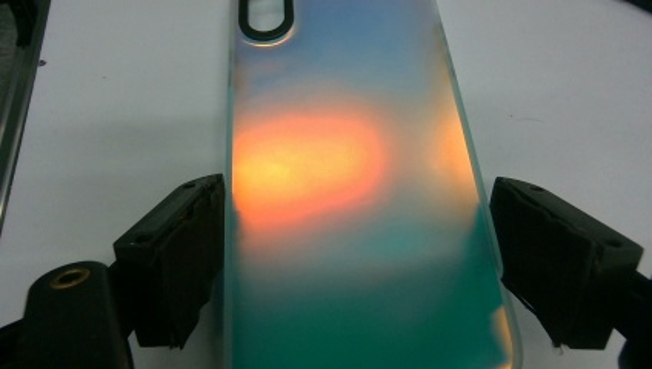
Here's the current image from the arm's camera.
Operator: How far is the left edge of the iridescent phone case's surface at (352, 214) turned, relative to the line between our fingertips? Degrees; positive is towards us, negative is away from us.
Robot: 1
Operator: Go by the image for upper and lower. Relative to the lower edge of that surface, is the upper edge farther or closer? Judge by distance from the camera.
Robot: farther
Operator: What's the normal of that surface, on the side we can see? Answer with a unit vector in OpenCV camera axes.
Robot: x=0.01, y=-0.32, z=-0.95
